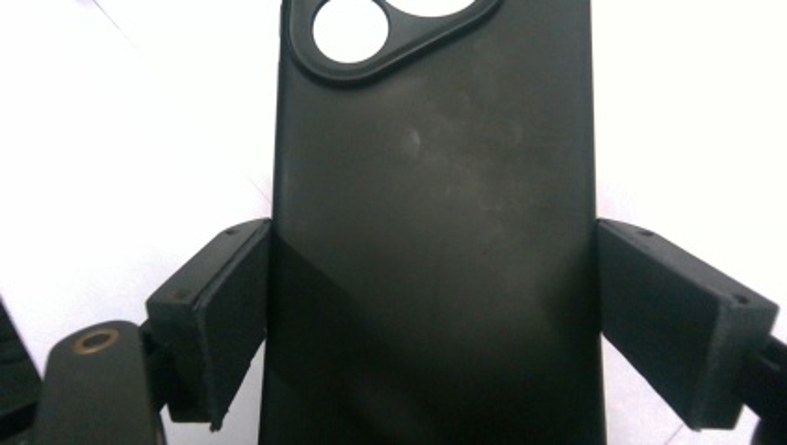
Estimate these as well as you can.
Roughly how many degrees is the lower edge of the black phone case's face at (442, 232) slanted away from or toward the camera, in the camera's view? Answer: Toward the camera by 4°.
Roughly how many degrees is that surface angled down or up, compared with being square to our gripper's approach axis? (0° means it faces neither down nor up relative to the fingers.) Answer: Up by 23°.
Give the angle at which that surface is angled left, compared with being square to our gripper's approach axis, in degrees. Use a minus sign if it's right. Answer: 0
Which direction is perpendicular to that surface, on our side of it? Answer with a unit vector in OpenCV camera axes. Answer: [0.02, -0.10, -0.99]
